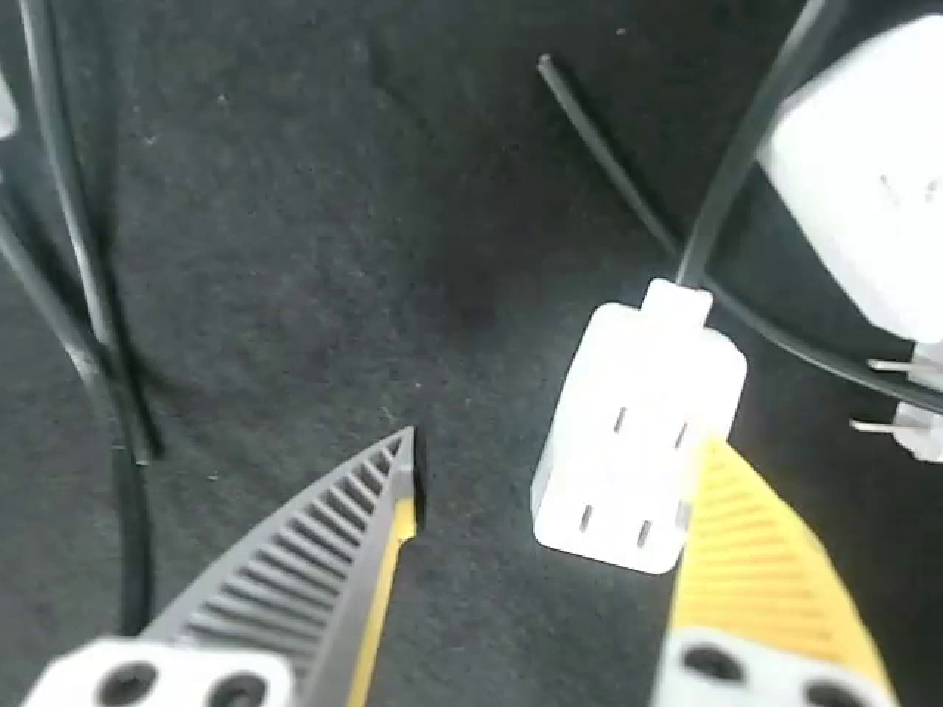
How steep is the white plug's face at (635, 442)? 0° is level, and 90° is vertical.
15 deg
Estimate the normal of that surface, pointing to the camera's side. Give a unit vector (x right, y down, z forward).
(-0.07, 0.04, -1.00)
